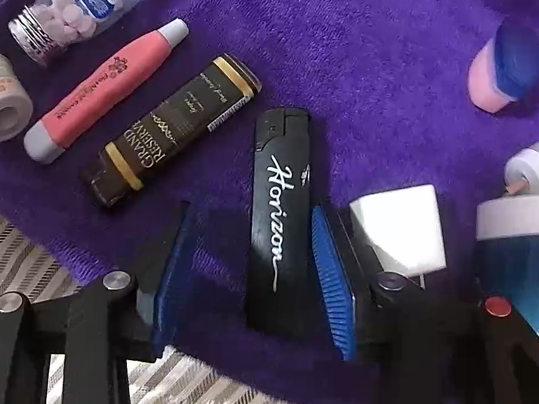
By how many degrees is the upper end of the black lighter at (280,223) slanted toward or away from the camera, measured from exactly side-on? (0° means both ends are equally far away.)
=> 5 degrees away.
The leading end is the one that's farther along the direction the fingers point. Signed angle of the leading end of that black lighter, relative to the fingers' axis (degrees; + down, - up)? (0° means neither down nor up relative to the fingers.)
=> -55
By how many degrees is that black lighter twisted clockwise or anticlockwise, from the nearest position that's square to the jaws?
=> 3 degrees clockwise.
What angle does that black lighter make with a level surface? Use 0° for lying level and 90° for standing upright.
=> 0 degrees.
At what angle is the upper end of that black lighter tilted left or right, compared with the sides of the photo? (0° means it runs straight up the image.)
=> 2 degrees right.
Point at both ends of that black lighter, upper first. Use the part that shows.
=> (283,107) and (275,337)
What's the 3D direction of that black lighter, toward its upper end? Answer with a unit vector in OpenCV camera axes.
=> x=0.04, y=-0.99, z=0.13
